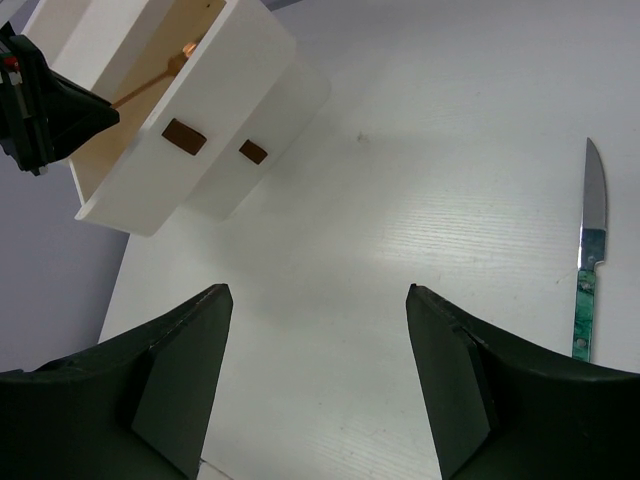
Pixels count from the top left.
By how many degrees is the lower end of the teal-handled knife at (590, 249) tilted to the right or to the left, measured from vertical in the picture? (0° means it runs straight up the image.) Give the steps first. Ends: lower (580, 359); upper (599, 138)
Result: left by 5°
